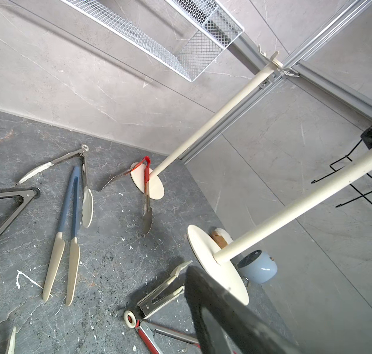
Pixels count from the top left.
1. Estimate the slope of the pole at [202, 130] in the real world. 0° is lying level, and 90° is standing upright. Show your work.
Ends: left [150, 177]; right [275, 64]
Axis, right to left (right, down, forward): (-0.71, 0.56, 0.42)
Up: (0.71, -0.60, -0.37)
Result: 86°.
